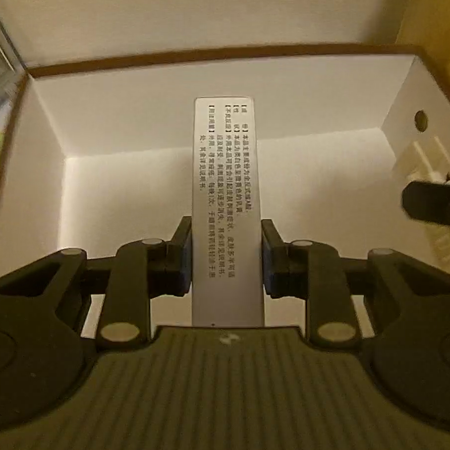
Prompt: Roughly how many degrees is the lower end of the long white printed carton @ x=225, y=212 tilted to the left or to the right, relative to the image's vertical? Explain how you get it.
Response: Ends: lower x=228, y=327; upper x=223, y=96
Result: Right by 1 degree

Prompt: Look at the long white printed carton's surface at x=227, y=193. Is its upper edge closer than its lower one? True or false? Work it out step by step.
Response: Normal (right, down, forward): x=-0.01, y=-0.21, z=-0.98
Result: False

